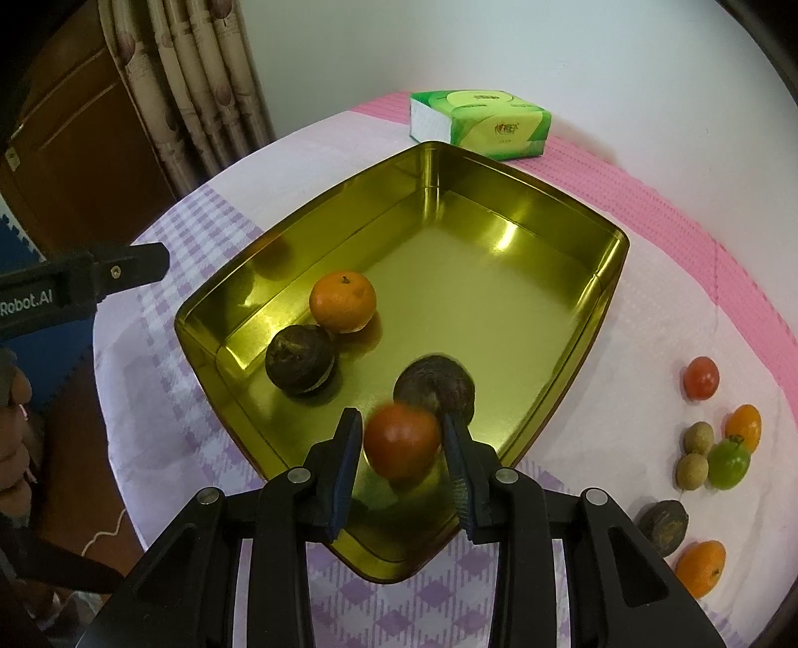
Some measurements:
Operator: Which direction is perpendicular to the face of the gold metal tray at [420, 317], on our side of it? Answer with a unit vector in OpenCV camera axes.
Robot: (-0.06, -0.52, -0.85)
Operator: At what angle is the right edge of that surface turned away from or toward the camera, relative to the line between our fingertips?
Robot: 3° toward the camera
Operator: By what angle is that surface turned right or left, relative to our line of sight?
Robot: 0°
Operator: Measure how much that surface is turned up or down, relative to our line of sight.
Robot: 32° up
